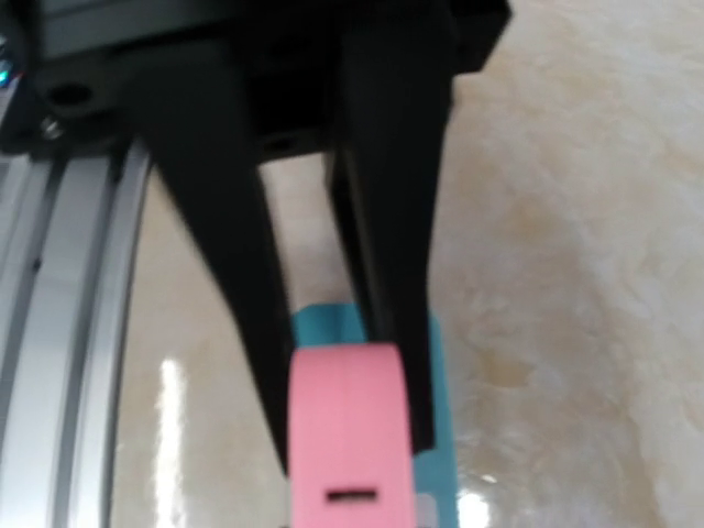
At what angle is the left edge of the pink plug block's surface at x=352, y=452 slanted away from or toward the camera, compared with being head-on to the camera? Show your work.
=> Normal (right, down, forward): [0.01, -0.59, -0.81]
Result: Toward by 1 deg.
